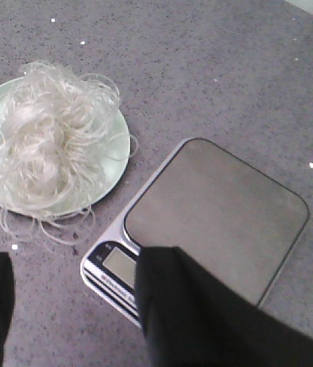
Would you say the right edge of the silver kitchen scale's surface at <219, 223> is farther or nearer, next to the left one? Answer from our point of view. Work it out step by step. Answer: Normal (right, down, forward): (0.23, -0.42, -0.88)
Result: Farther.
